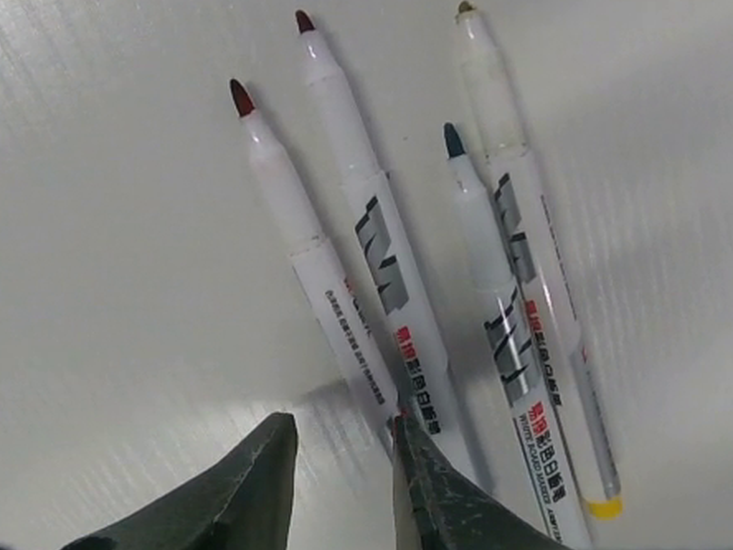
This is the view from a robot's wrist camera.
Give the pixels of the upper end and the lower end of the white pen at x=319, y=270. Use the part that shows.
x=232, y=80 and x=399, y=447
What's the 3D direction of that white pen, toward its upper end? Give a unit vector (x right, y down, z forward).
[-0.38, -0.89, -0.26]
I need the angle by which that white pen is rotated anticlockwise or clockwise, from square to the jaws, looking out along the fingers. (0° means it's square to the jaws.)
anticlockwise by 24 degrees
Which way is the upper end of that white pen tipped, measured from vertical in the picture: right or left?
left
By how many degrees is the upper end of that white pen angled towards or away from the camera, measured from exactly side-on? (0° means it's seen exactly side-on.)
towards the camera by 15 degrees
